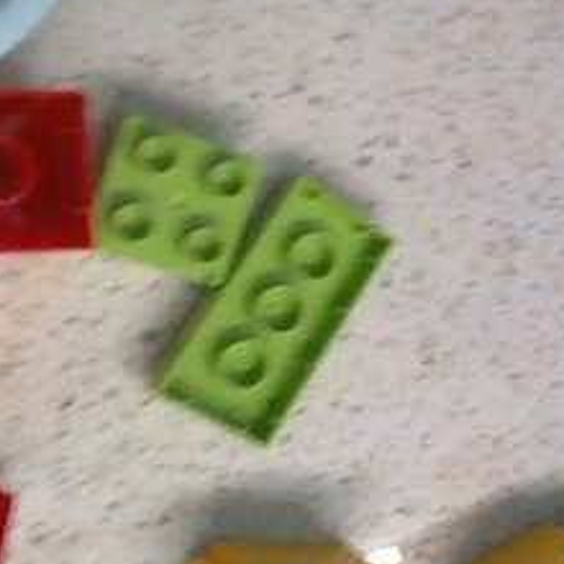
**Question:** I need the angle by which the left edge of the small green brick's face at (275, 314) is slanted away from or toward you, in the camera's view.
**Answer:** toward by 19°

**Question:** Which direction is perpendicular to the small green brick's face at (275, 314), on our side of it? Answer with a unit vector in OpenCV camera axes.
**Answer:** x=0.33, y=0.06, z=-0.94

